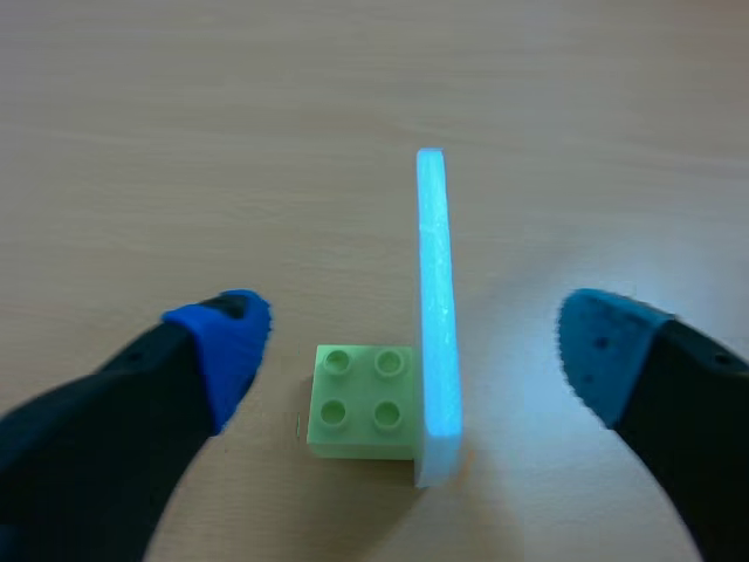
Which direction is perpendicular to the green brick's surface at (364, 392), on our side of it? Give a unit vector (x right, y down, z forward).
[-0.01, -0.51, -0.86]
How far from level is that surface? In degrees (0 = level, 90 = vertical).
1°
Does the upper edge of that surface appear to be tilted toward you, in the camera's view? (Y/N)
N
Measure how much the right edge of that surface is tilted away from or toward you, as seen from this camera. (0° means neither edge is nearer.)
2° toward
